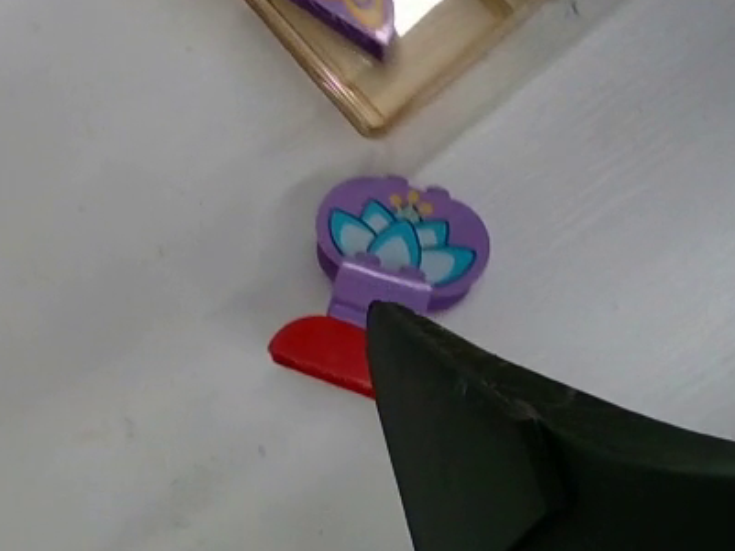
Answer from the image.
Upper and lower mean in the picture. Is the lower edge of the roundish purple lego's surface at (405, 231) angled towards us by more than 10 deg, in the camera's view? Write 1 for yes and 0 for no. 1
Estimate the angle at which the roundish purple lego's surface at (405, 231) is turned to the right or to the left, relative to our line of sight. Right by 6 deg
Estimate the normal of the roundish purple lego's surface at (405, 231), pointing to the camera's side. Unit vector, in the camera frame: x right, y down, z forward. [0.06, -0.26, -0.96]
